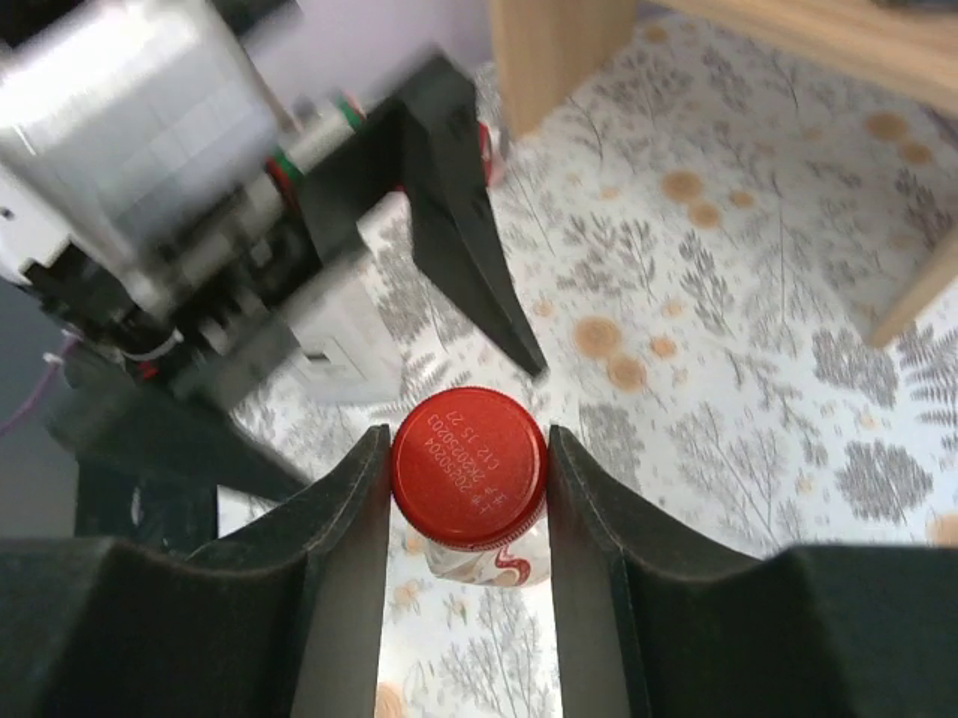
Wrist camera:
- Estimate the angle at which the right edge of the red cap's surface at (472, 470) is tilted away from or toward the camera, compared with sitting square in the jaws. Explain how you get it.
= Normal (right, down, forward): (-0.10, -0.38, -0.92)
Line between the fingertips: (1.00, 0.00, -0.01)
Result: 5 degrees toward the camera
